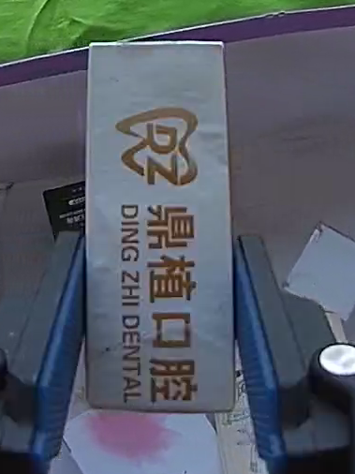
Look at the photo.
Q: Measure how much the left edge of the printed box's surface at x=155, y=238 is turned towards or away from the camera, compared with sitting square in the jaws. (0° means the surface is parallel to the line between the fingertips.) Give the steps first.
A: Normal (right, down, forward): [0.04, -0.08, -1.00]
Line between the fingertips: [1.00, 0.00, 0.03]
Result: 1 degree towards the camera.
